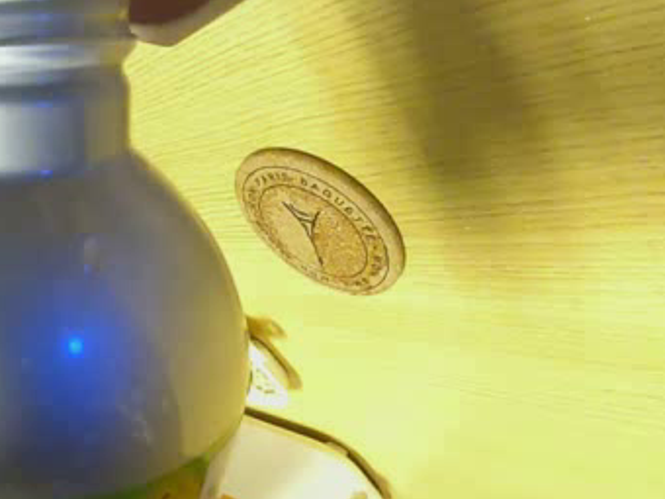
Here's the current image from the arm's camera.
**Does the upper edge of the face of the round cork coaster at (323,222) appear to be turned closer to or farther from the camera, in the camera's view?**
Closer to the camera.

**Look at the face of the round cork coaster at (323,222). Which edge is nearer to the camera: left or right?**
The right edge.

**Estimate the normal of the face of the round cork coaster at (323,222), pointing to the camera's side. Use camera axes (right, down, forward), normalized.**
[-0.45, 0.71, -0.54]

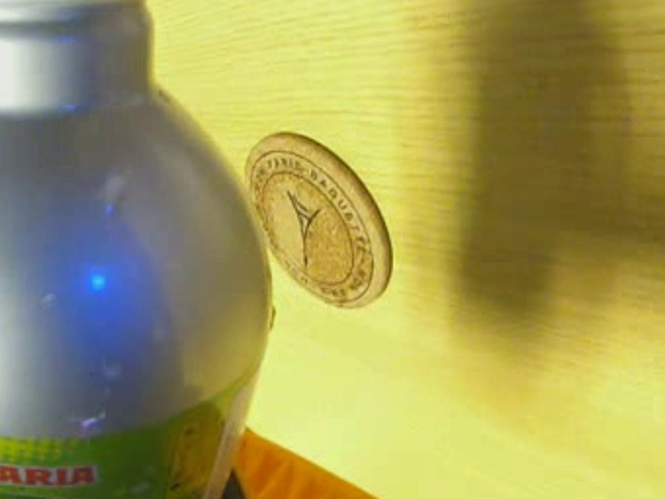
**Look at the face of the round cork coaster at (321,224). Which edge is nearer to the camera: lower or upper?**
The upper edge.

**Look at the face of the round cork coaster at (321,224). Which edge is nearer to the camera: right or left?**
The right edge.

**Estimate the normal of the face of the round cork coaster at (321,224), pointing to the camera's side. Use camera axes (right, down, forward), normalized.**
[-0.65, 0.51, -0.56]

